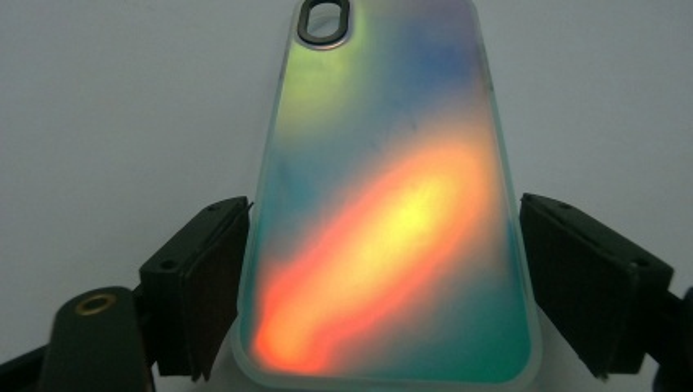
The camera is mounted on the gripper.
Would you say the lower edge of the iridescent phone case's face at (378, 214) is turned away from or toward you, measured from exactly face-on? Toward
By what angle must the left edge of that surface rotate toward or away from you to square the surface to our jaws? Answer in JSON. {"turn": "toward", "degrees": 1}
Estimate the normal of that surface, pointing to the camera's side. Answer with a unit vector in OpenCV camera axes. [-0.01, -0.46, -0.89]
